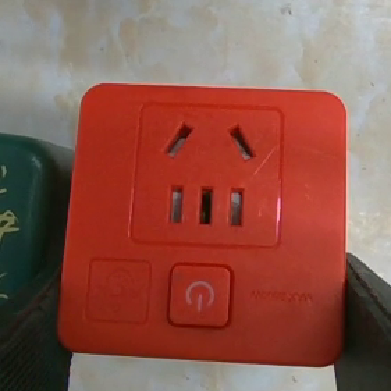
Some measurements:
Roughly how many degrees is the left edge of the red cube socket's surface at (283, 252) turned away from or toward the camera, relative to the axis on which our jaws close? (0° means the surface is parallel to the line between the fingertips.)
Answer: away from the camera by 3°
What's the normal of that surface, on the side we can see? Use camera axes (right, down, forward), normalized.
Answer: (-0.07, -0.23, -0.97)
